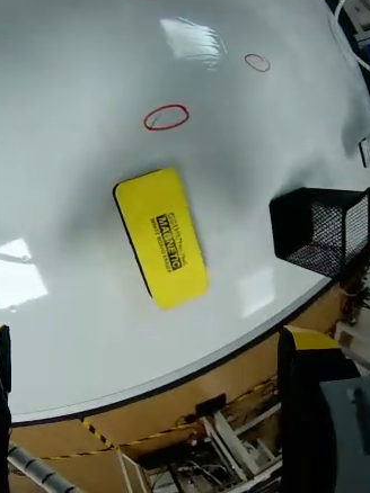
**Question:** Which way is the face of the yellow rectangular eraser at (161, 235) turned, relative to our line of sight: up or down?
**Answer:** Down

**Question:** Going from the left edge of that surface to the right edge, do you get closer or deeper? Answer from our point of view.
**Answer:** Deeper

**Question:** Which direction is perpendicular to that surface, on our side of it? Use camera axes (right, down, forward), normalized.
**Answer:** x=0.36, y=0.23, z=-0.90

